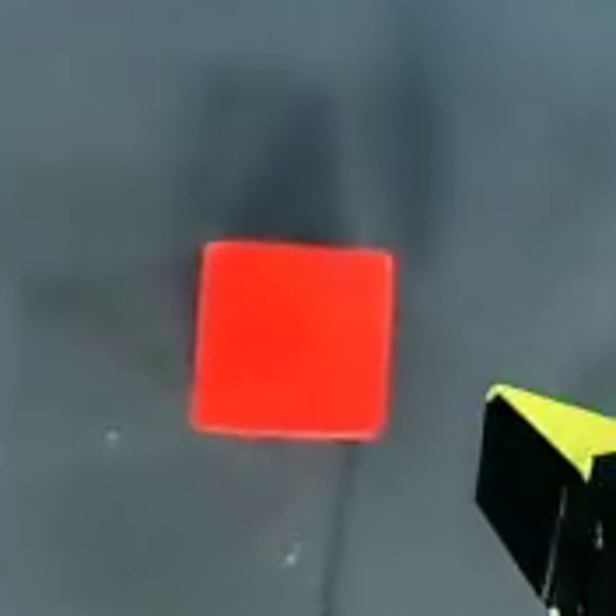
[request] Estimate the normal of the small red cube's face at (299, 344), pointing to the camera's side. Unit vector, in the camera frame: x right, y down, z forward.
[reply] [0.13, 0.03, -0.99]
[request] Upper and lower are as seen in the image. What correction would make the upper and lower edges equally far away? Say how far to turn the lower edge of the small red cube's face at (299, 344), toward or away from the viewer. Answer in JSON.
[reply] {"turn": "toward", "degrees": 5}
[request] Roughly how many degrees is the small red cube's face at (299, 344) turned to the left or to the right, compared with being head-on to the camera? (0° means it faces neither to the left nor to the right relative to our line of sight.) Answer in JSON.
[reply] {"direction": "right", "degrees": 7}
